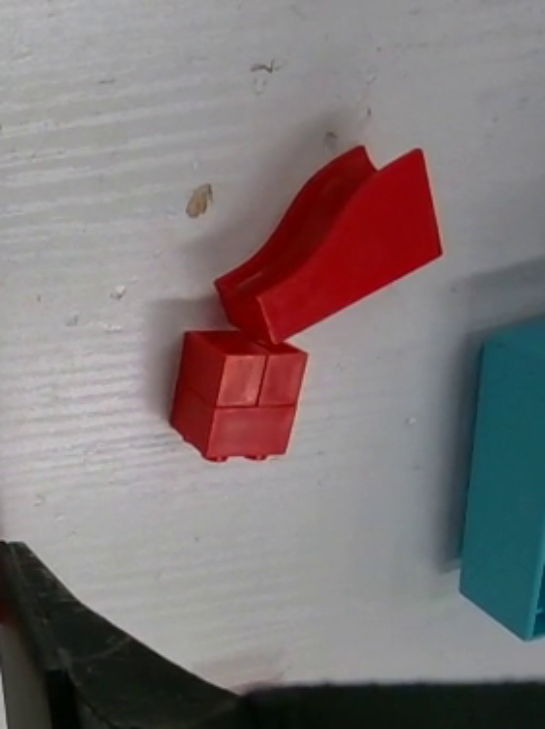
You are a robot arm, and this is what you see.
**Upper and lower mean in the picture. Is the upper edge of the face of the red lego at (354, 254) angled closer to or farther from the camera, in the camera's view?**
Closer

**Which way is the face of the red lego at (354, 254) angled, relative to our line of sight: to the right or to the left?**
Right

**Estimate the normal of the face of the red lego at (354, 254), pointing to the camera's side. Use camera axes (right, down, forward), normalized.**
(0.42, 0.25, -0.87)

